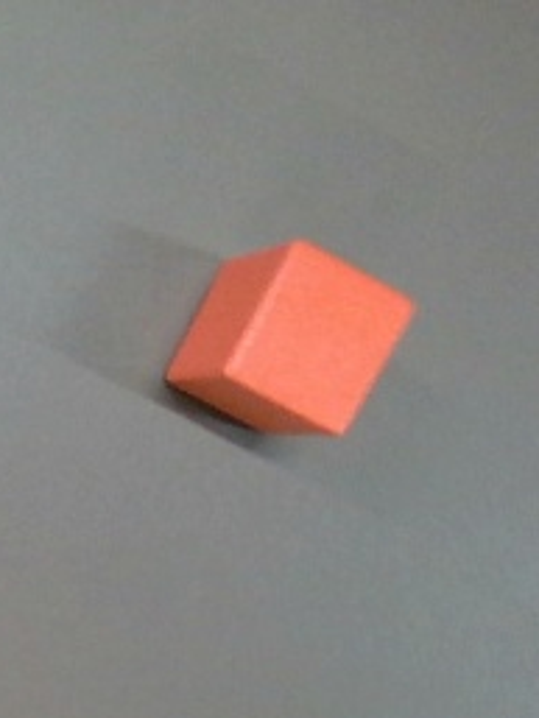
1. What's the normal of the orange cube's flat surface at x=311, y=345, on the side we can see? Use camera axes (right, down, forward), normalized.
(0.48, 0.01, -0.88)
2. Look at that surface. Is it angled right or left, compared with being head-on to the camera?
right
